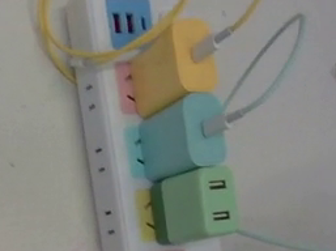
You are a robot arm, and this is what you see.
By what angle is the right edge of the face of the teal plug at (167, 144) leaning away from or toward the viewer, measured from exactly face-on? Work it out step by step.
Normal (right, down, forward): (-0.75, -0.02, -0.66)
Result: Toward the viewer by 49 degrees.
